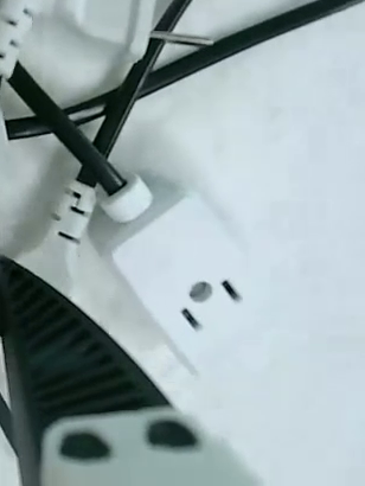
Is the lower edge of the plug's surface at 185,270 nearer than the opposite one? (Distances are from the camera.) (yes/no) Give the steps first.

Normal (right, down, forward): (0.45, 0.28, -0.85)
Result: no

